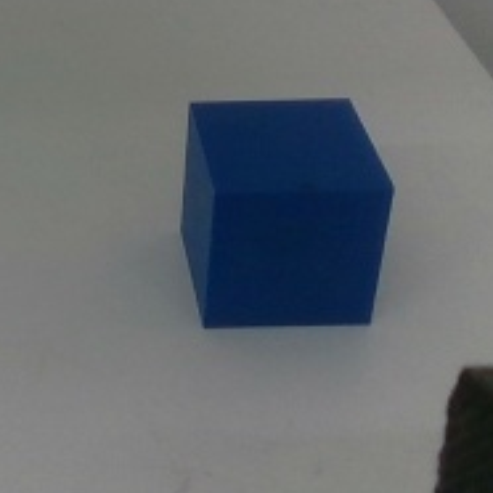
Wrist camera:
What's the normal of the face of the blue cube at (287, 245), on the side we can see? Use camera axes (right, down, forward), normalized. x=0.16, y=0.60, z=-0.78
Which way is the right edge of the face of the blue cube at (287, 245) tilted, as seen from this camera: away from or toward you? Away from me.
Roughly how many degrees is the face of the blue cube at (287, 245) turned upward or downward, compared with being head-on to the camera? 38 deg downward.
